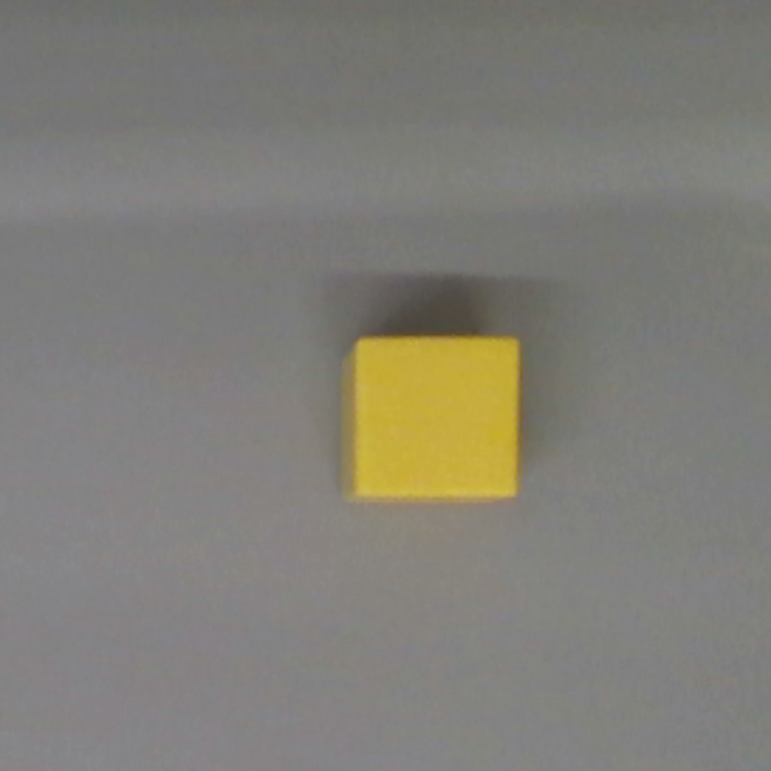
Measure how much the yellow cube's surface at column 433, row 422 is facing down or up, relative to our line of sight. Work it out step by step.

Normal (right, down, forward): [0.13, -0.05, -0.99]
Result: up by 2°

